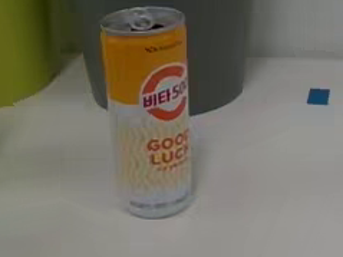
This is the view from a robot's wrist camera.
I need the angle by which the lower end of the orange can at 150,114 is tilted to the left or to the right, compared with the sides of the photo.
Right by 6°
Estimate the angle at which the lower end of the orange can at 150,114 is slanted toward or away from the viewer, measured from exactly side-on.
Away by 26°
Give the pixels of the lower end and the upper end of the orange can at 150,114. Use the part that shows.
160,217 and 138,7
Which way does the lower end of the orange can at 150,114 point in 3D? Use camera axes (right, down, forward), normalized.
(0.08, 0.89, 0.45)
